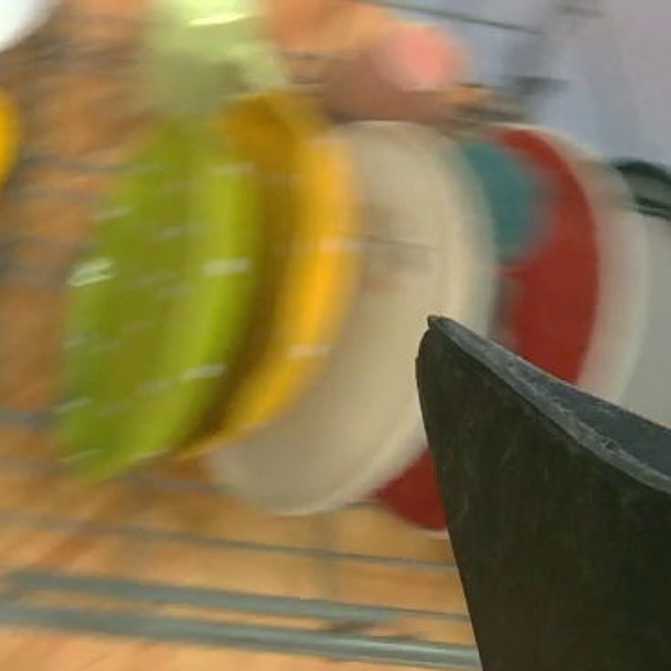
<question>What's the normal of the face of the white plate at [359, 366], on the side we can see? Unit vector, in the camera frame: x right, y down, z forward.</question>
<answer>x=-0.75, y=-0.30, z=-0.59</answer>
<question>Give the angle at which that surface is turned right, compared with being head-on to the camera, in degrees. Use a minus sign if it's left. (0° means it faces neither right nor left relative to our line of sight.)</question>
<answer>-49</answer>
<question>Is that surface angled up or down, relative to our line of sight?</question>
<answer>Up.</answer>
